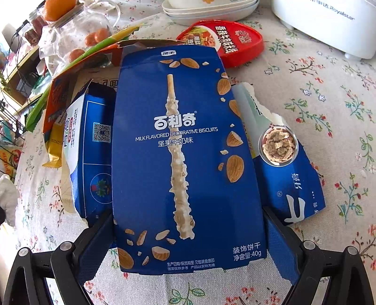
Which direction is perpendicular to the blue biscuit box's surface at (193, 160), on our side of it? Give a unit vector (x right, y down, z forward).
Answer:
x=-0.01, y=-0.35, z=-0.94
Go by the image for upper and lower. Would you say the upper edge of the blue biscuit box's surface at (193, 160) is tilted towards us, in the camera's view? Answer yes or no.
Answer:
no
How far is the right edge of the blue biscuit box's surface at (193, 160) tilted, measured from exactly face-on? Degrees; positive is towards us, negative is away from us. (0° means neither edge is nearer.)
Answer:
-1
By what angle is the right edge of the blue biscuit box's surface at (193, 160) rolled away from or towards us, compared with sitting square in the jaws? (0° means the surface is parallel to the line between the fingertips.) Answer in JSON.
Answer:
{"direction": "towards", "degrees": 1}
